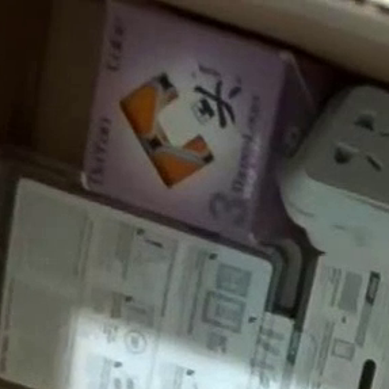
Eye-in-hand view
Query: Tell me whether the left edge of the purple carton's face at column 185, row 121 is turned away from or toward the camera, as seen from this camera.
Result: Away
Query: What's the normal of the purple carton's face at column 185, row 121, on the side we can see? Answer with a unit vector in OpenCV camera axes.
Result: x=-0.44, y=-0.06, z=-0.90
